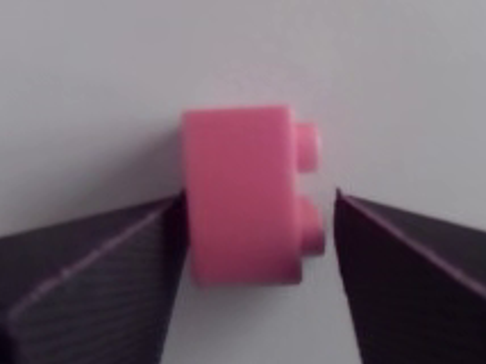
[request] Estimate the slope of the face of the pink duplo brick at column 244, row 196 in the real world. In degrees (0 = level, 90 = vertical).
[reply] 7 degrees.
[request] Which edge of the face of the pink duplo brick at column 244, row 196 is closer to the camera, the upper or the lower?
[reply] Upper.
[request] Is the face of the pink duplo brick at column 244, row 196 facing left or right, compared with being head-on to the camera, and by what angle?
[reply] Left by 1 degree.
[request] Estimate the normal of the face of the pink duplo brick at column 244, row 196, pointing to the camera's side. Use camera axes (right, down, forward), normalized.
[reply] [-0.02, 0.23, -0.97]
